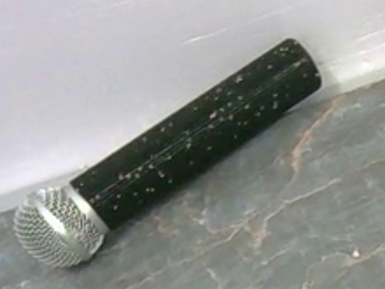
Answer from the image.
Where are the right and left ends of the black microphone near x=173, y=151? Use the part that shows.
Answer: x=310, y=56 and x=28, y=252
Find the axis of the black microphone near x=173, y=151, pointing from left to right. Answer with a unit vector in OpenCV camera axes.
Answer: x=0.79, y=-0.59, z=0.16
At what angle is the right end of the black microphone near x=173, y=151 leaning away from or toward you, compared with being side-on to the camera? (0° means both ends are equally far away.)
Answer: Away by 8 degrees
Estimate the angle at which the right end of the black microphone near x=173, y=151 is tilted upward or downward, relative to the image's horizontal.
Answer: Up by 35 degrees
